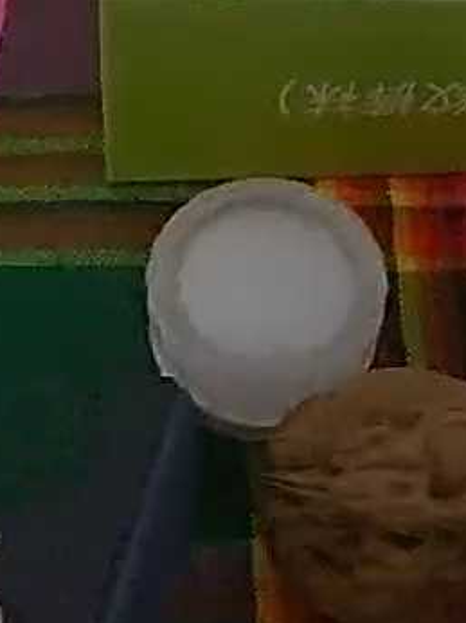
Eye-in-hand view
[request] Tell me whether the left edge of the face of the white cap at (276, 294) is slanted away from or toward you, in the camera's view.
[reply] Toward.
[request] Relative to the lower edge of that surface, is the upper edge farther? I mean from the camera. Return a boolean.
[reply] True
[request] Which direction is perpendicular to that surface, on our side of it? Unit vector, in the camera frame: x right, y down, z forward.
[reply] [0.10, -0.35, -0.93]
